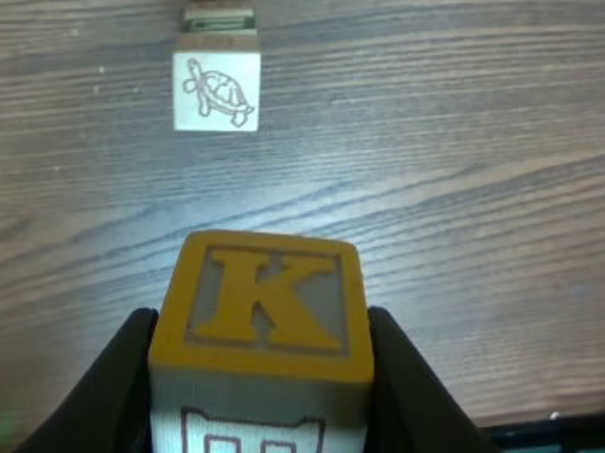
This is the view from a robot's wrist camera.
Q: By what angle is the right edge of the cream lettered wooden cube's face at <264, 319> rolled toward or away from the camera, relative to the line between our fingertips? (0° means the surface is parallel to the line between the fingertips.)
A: 0°
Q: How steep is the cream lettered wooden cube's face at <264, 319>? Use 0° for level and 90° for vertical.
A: 81°
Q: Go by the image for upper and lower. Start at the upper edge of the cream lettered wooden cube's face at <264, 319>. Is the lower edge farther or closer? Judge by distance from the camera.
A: Closer
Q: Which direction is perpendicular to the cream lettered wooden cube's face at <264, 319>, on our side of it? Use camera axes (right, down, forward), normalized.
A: [0.08, -0.76, -0.65]
